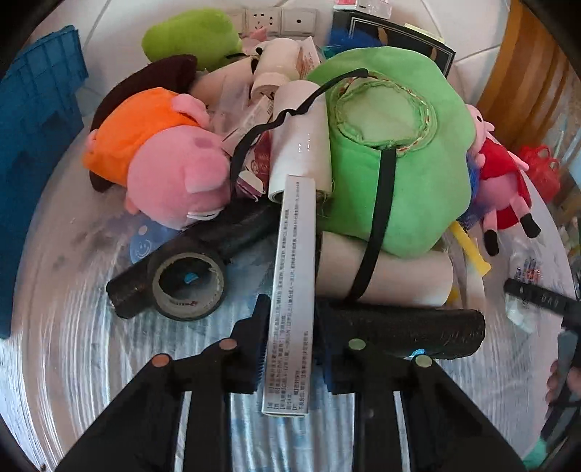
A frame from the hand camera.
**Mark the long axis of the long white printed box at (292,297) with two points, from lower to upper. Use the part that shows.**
(284,416) and (300,176)

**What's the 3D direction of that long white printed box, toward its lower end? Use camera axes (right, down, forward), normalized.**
(-0.07, 0.86, -0.51)

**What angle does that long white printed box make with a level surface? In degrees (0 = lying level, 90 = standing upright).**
1 degree

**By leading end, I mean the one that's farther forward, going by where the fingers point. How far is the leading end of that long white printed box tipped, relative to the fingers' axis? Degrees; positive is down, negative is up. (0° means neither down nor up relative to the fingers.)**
-47

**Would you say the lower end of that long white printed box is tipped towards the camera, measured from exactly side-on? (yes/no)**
yes

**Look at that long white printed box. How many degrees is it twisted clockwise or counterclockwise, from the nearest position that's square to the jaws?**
5 degrees clockwise

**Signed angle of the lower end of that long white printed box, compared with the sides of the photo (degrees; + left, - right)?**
4

